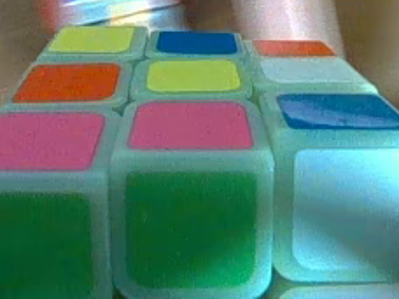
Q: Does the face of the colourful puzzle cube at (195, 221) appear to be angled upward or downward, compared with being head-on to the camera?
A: Down
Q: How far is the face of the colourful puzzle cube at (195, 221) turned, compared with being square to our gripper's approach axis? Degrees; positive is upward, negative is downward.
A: 17
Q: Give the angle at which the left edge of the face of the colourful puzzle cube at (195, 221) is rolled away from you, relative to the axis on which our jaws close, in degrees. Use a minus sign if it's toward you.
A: -2
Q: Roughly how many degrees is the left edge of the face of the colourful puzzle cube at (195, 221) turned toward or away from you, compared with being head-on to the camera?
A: Toward by 2 degrees
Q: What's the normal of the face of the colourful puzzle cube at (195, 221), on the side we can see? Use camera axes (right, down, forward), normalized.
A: [0.03, 0.43, -0.90]
